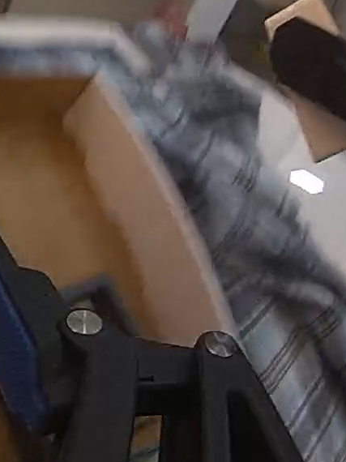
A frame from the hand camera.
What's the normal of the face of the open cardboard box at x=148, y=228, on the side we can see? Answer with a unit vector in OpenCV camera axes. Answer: [-0.59, 0.14, -0.79]
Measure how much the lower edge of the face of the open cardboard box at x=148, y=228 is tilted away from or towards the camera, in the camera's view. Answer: Away by 10°.
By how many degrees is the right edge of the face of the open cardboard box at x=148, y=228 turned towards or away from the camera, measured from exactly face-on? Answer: Towards by 39°.
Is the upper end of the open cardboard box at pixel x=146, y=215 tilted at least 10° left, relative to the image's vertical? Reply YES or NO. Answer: YES
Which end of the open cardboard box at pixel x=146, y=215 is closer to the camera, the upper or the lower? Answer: Lower.
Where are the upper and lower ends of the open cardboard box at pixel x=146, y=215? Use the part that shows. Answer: x=82, y=86 and x=197, y=350
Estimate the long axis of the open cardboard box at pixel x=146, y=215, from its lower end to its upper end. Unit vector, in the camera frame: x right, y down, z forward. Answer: [-0.44, -0.88, 0.17]
